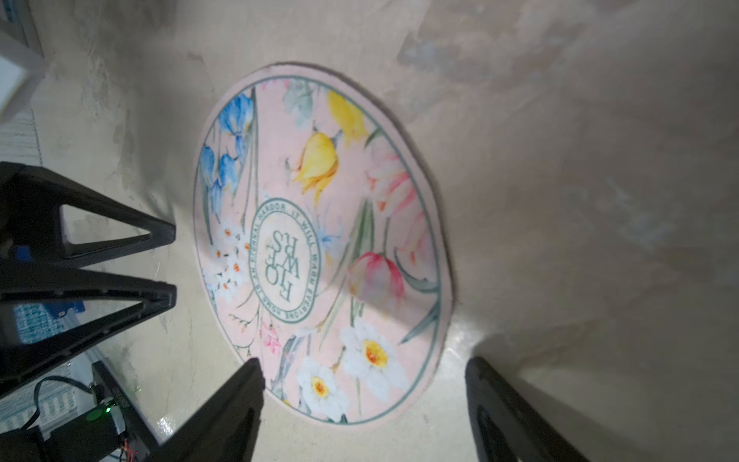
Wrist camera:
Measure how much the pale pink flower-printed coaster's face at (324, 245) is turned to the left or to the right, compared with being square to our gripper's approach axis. 31° to the left
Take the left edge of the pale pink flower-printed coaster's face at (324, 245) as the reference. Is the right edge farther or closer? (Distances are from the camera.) Closer
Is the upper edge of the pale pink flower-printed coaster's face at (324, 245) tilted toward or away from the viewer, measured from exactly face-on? Toward the viewer
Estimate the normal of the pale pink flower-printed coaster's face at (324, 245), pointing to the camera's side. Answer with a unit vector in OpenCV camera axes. (-0.50, 0.18, -0.85)
